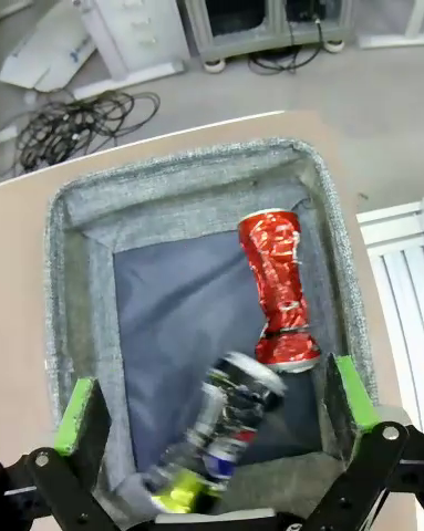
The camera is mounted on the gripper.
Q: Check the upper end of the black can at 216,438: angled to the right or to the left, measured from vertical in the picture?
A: Right.
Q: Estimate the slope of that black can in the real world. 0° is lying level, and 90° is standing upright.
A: 6 degrees.
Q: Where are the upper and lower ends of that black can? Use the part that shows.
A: 257,356 and 172,519
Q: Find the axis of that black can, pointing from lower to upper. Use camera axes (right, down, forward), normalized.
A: (0.44, -0.85, 0.29)
